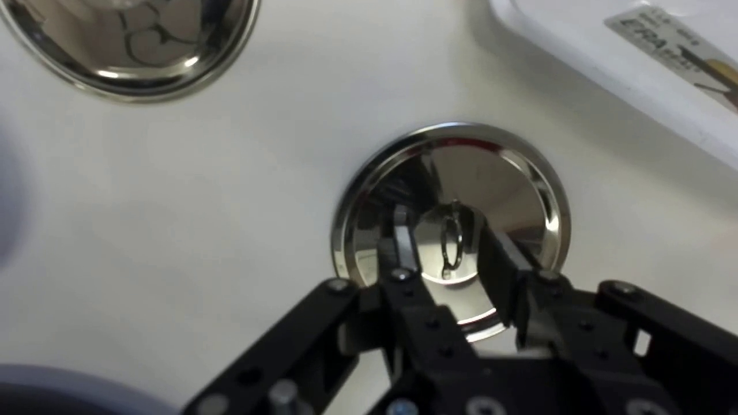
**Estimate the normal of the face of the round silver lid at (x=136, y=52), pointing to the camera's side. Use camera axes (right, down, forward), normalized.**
(0.06, 0.33, -0.94)

